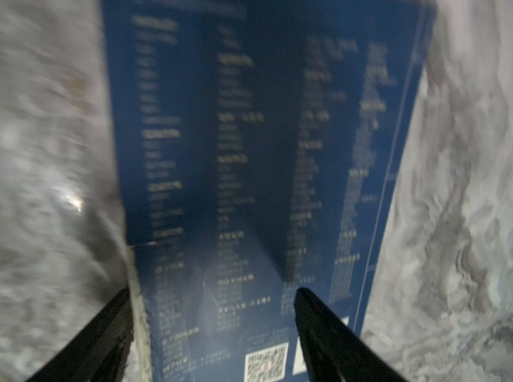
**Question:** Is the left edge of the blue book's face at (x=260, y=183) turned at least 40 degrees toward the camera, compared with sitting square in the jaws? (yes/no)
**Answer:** No.

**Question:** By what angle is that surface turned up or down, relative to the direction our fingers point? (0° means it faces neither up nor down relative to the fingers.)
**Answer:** 11 degrees up.

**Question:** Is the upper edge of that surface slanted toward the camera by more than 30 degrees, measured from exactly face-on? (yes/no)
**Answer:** No.

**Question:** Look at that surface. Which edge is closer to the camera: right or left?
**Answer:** Left.

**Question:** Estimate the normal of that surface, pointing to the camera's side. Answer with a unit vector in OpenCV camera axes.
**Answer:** (0.44, 0.29, -0.85)

